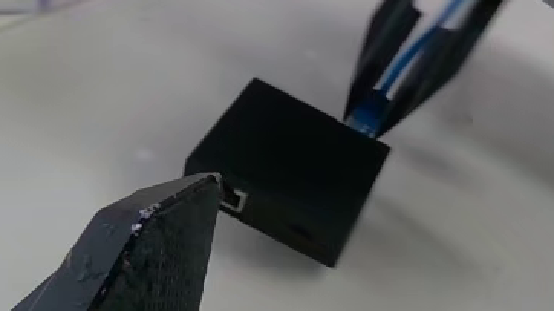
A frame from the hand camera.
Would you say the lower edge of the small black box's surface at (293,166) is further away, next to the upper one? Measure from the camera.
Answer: no
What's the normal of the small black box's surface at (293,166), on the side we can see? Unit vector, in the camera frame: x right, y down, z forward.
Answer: (0.10, -0.57, -0.82)
